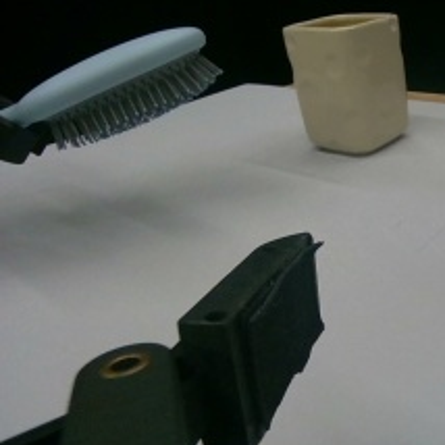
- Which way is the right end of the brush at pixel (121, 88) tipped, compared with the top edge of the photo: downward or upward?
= Up.
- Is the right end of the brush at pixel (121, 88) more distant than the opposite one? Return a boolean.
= False
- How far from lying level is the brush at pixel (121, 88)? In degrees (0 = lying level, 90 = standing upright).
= 14°.
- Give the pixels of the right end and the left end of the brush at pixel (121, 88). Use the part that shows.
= (212, 49) and (15, 132)
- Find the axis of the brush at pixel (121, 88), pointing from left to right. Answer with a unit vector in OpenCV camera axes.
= (0.85, -0.50, -0.15)
